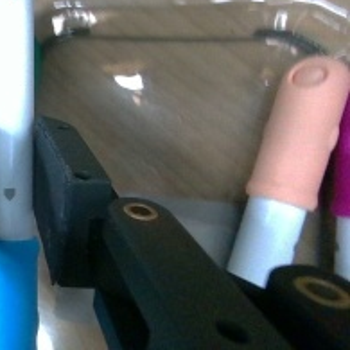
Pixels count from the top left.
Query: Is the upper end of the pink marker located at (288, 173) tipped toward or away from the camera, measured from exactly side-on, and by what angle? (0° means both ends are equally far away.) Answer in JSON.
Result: {"direction": "away", "degrees": 6}
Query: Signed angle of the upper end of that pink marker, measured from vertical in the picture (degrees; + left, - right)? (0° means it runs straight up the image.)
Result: -18
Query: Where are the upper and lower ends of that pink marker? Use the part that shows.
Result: (325, 57) and (253, 283)
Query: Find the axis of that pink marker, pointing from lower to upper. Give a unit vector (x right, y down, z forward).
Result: (0.28, -0.96, 0.04)
